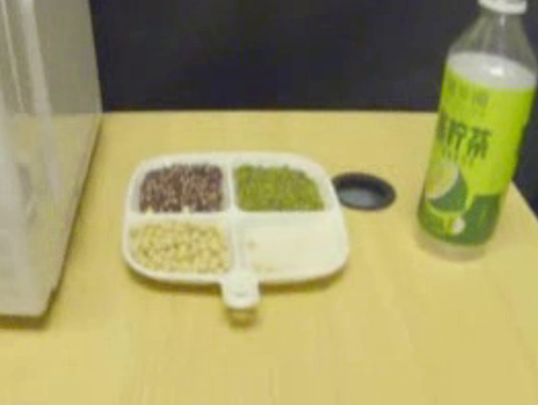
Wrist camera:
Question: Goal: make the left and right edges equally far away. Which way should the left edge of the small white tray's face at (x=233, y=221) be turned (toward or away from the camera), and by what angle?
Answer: 0°

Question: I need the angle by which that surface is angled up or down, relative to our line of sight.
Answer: 53° up

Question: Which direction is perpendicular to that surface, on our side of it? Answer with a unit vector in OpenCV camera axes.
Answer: x=0.02, y=-0.81, z=-0.58

